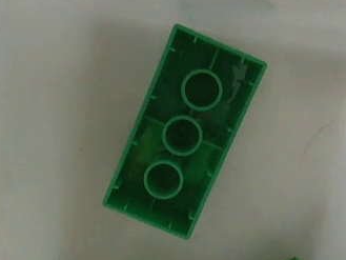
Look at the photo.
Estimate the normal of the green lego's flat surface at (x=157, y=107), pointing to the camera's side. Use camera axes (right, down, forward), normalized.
(-0.11, 0.14, -0.98)
